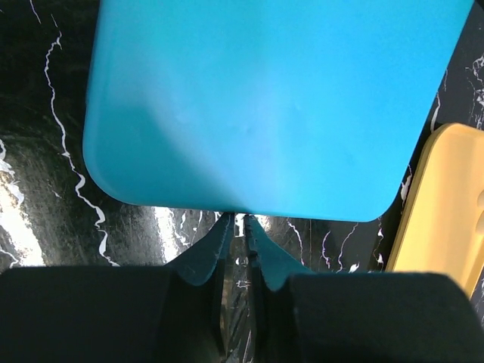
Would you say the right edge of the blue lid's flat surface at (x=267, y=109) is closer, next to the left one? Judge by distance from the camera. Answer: nope
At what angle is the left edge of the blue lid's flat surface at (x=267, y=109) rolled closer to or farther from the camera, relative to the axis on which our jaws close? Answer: closer by 23°
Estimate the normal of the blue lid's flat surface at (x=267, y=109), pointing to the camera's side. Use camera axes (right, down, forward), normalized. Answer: (0.39, 0.27, -0.88)
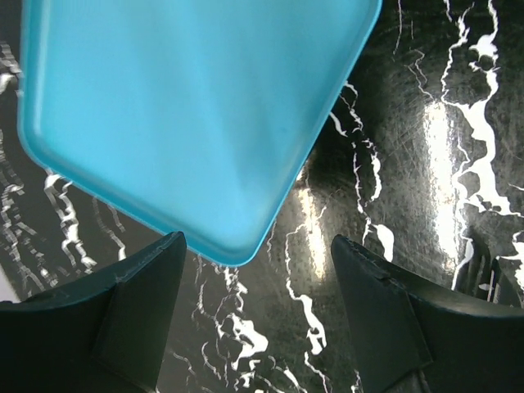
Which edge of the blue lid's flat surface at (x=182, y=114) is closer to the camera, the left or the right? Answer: right
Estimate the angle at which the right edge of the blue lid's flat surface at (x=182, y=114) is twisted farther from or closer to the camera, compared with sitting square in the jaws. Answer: closer by 16°
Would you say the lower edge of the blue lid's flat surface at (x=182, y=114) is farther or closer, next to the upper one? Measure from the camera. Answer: farther
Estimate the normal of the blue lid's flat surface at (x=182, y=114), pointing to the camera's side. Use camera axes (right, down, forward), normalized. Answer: (-0.28, 0.35, -0.90)
